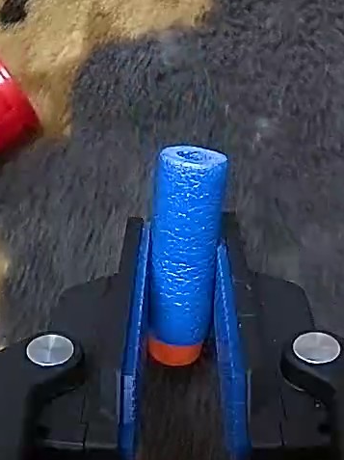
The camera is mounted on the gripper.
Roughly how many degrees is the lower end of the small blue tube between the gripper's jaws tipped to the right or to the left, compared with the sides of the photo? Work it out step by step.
Ends: lower (176,348); upper (193,146)
Result: to the left by 5 deg
